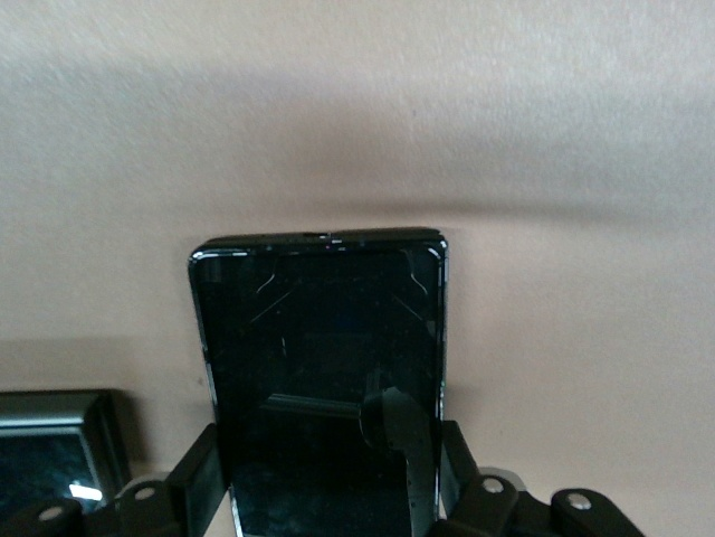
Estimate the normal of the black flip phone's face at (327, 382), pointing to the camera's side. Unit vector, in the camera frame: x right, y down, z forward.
x=0.01, y=0.30, z=-0.95

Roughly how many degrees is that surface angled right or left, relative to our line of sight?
Left by 4 degrees.

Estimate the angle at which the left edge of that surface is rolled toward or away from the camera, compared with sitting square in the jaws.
Toward by 1 degree.

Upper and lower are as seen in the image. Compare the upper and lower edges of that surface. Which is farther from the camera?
Lower.

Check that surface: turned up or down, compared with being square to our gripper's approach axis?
Down.

